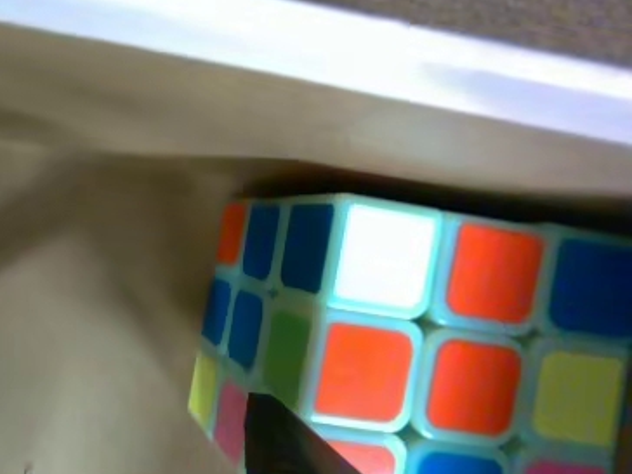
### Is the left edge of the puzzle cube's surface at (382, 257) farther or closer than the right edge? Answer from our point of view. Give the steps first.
Normal (right, down, forward): (0.41, 0.02, -0.91)
Result: closer

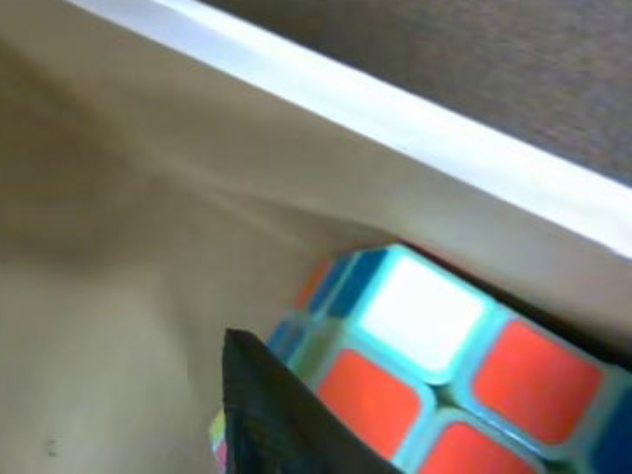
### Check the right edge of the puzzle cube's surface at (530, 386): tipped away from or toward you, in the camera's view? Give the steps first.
Normal (right, down, forward): (0.23, -0.12, -0.97)
Result: away from me

